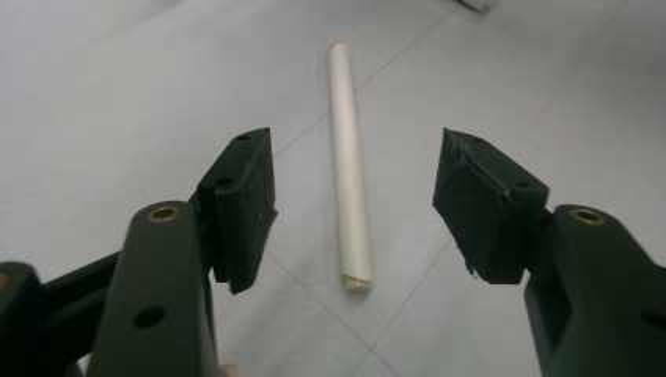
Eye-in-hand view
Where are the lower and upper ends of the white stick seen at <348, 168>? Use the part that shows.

<359, 292> and <336, 41>

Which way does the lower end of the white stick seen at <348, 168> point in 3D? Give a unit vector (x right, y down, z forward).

(0.06, 0.87, -0.49)

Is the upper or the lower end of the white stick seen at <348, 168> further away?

the upper end

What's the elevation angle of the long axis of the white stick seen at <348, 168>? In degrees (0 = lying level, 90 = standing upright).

0°

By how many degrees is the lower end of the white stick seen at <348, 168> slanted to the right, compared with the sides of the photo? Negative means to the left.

5

